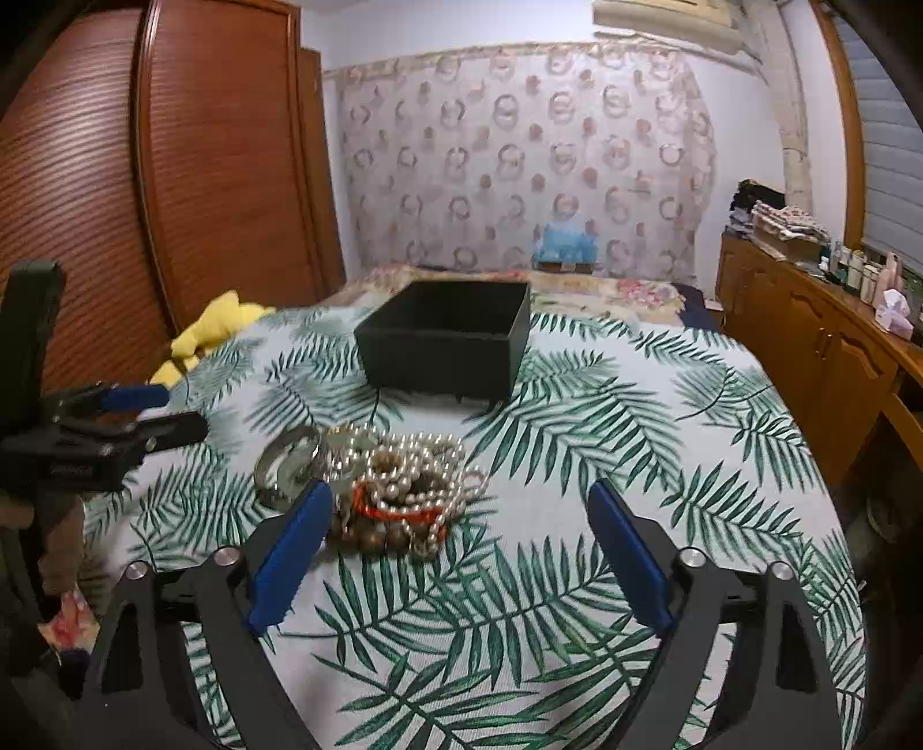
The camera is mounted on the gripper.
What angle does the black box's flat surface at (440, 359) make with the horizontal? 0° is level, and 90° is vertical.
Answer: 89°
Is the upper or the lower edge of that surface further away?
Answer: The lower edge
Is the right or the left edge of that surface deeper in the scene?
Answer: The left edge
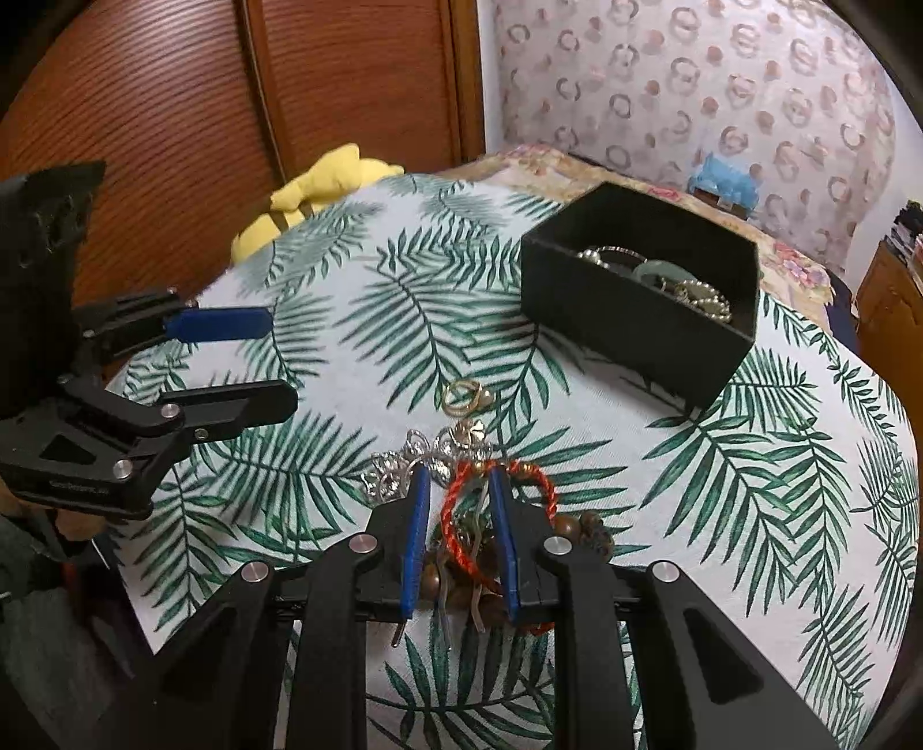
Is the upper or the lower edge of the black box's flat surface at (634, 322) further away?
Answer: The lower edge
